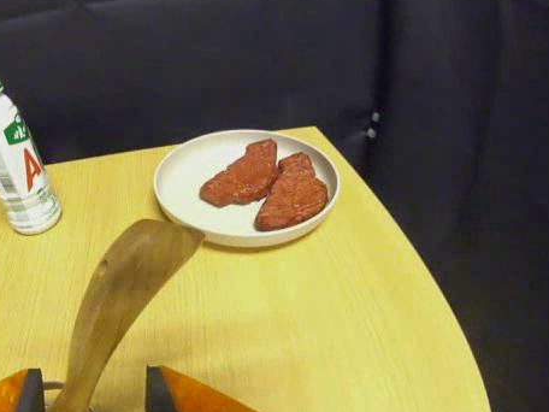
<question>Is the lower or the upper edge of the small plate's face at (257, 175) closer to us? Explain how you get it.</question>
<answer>Normal (right, down, forward): (-0.01, -0.75, -0.67)
Result: the lower edge</answer>
